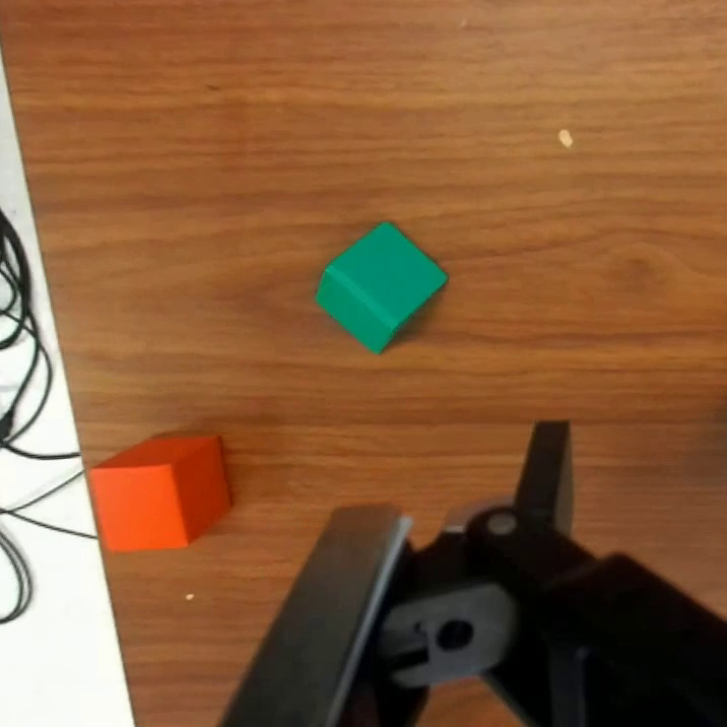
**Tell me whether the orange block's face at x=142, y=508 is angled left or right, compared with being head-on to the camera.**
Left

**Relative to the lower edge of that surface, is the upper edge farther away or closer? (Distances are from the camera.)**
Closer

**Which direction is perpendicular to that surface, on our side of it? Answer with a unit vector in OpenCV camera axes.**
[-0.35, 0.22, -0.91]

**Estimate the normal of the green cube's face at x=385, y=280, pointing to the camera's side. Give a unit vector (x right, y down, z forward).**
[0.15, -0.28, -0.95]

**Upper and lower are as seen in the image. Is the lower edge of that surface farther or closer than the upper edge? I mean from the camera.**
Closer

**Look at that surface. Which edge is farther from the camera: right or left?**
The right edge

